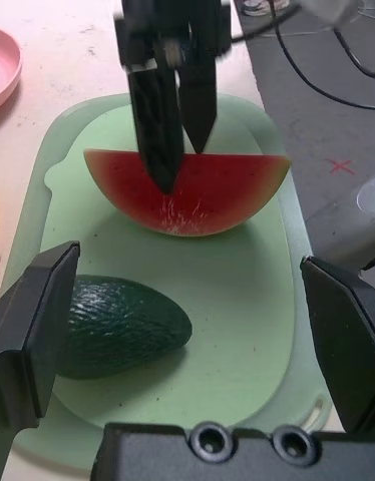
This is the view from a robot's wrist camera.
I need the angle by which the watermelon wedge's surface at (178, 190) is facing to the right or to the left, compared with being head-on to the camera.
Left by 7°

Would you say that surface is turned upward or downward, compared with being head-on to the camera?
Down

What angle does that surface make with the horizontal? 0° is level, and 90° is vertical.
71°

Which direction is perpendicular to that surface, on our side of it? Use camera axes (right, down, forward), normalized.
x=-0.10, y=0.57, z=-0.82

